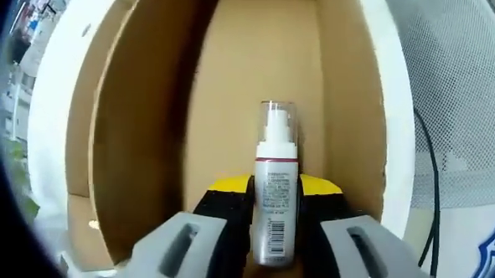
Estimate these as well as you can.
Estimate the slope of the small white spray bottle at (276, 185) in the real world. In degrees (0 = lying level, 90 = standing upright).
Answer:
14 degrees
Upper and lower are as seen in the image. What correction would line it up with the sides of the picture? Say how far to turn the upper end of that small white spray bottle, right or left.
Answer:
Turn it left by 3 degrees
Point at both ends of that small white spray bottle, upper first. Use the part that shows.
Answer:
(280, 102) and (272, 266)
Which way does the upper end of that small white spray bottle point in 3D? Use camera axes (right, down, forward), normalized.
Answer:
(0.11, -0.95, 0.28)
